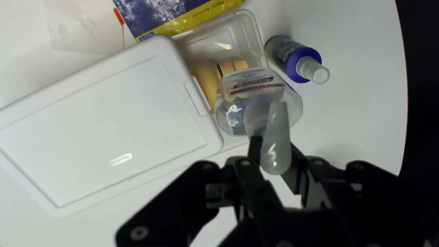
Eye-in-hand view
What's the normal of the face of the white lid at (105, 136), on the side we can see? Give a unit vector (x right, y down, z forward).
(0.12, 0.41, -0.90)

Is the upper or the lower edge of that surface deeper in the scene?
Lower.

